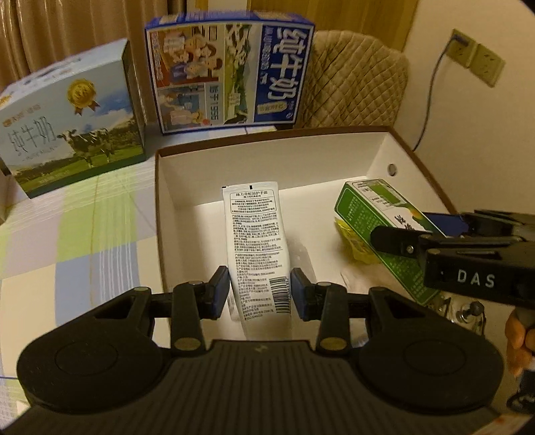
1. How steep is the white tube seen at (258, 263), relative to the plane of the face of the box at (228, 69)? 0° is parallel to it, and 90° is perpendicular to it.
83 degrees.
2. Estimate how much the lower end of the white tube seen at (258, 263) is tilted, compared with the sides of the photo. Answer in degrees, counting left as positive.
-6
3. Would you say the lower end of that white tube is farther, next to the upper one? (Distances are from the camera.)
No.
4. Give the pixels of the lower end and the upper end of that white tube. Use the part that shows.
(267, 342) and (250, 183)
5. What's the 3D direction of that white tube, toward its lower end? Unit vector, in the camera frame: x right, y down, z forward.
x=0.12, y=0.87, z=-0.49
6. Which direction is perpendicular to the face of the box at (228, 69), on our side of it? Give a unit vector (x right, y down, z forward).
x=0.23, y=0.81, z=-0.54
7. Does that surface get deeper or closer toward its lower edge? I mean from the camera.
Deeper.
